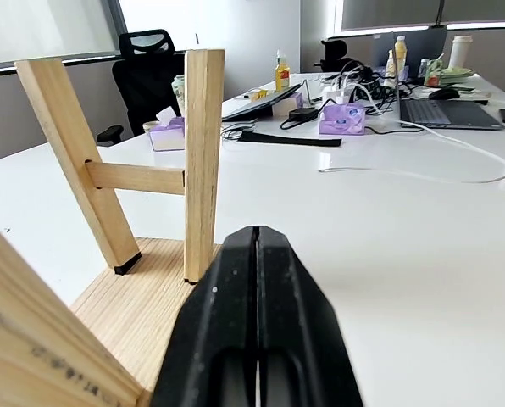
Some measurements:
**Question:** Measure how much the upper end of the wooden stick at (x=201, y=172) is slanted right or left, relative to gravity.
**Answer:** 14 degrees right

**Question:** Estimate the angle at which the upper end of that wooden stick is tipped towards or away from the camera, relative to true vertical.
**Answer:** 2 degrees away

